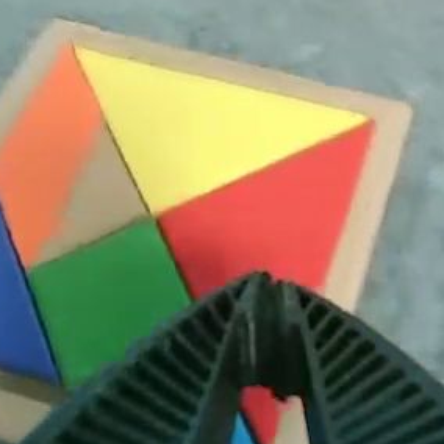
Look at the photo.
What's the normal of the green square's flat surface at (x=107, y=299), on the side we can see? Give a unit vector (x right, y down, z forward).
(-0.09, -0.46, -0.88)

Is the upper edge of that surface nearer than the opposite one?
no

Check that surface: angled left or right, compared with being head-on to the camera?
left

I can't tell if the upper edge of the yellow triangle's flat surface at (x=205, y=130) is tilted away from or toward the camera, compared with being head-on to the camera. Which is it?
away

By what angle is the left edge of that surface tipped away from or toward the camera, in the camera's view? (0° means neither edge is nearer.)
away by 8 deg

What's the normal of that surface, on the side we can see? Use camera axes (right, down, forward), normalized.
(-0.09, -0.49, -0.87)

